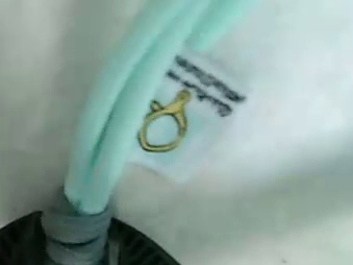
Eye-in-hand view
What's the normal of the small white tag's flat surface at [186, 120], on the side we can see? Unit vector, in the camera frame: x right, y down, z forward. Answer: [0.18, 0.36, -0.91]
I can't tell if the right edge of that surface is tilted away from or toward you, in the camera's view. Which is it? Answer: Away.
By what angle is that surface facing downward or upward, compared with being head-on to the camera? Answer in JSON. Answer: {"direction": "down", "degrees": 20}
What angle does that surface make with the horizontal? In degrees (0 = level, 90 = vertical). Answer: 1 deg.
